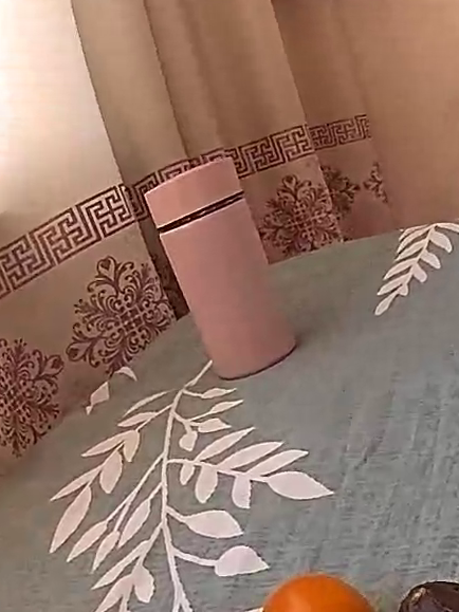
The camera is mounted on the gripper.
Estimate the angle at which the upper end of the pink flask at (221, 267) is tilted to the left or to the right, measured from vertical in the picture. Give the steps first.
Ends: upper (186, 164); lower (259, 372)
Result: left by 19 deg

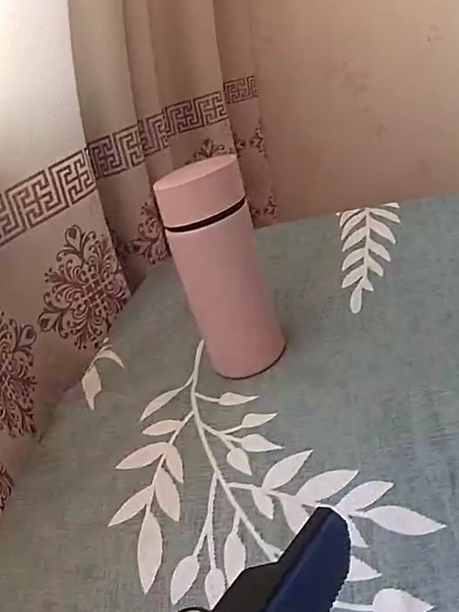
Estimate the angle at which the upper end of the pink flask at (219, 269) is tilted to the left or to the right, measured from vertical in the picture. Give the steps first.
Ends: upper (194, 162); lower (252, 375)
Result: left by 15 deg

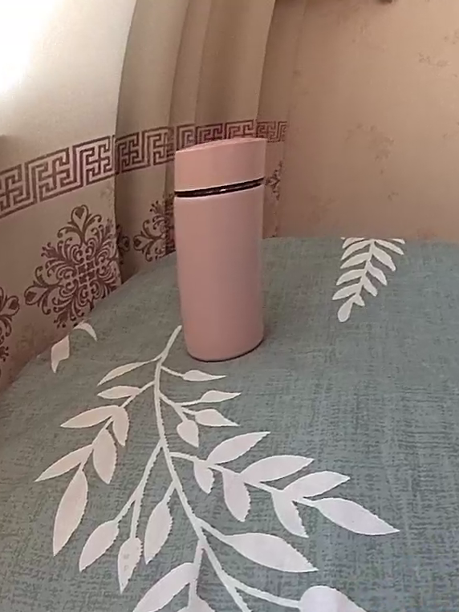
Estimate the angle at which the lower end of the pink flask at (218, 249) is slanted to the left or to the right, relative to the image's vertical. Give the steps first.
Ends: lower (228, 358); upper (219, 140)
Result: right by 2 deg

